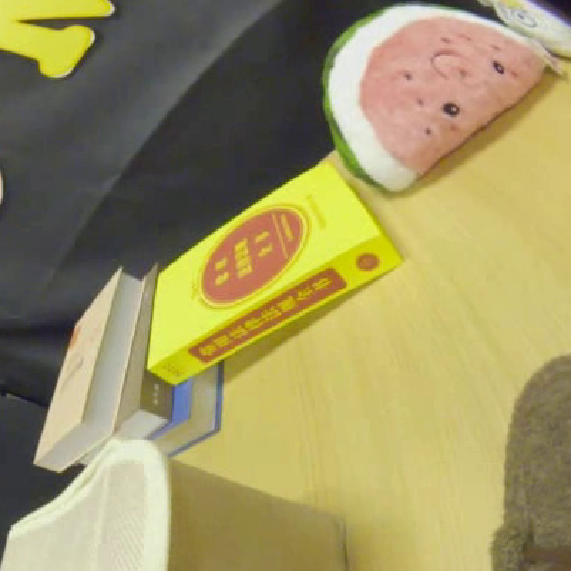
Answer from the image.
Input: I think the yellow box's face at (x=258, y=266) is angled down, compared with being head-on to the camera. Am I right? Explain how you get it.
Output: Normal (right, down, forward): (-0.57, -0.60, -0.57)
Result: No.
